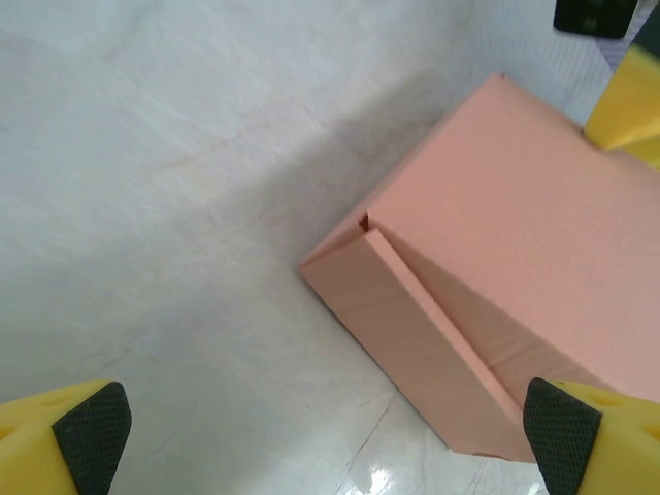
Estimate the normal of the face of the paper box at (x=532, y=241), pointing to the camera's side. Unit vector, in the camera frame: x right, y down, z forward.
(0.31, -0.52, -0.80)
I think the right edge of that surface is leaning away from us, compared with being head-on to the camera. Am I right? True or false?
true
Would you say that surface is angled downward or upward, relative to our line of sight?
upward
